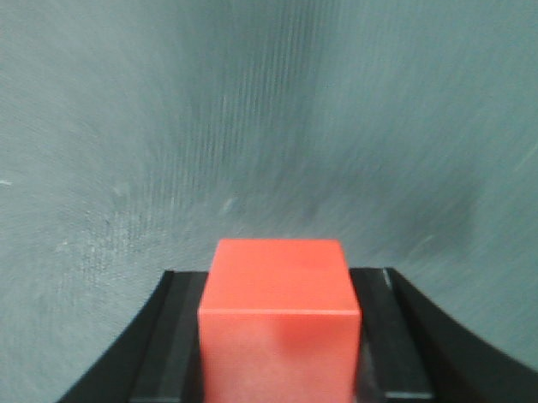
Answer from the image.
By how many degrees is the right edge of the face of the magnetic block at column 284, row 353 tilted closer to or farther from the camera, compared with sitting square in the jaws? 0°.
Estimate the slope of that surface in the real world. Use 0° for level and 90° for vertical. 14°.
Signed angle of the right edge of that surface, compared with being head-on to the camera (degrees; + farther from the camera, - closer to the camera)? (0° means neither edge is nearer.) 3
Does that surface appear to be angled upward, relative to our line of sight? No.
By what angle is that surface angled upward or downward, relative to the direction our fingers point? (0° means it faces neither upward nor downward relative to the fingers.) 1° upward.
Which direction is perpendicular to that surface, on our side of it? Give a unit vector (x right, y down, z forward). [0.01, 0.39, -0.92]
